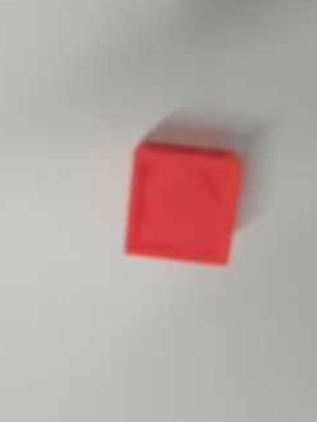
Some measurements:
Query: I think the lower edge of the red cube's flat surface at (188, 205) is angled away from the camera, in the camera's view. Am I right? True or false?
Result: true
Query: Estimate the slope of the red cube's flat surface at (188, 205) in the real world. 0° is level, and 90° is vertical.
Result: 1°
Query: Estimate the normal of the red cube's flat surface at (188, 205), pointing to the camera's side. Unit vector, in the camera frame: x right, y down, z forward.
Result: x=-0.02, y=0.18, z=-0.98
